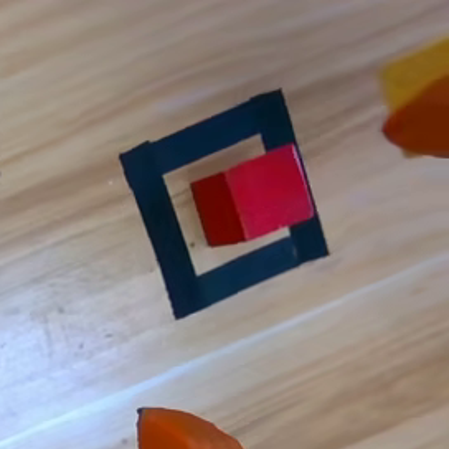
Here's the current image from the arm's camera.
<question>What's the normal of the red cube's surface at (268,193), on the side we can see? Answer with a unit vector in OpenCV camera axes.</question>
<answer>(0.48, -0.09, -0.87)</answer>
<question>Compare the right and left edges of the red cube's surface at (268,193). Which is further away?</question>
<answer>right</answer>
